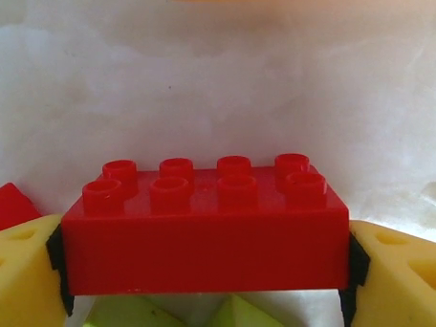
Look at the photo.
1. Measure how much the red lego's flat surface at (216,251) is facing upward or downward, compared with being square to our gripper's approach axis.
Upward by 17°
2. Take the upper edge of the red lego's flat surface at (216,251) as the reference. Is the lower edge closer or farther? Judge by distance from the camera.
Farther
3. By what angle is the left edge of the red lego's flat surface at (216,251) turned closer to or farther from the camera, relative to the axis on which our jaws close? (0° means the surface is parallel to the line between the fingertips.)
Farther from the camera by 1°
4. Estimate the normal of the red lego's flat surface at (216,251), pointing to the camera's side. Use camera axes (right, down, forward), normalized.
x=0.01, y=0.31, z=-0.95
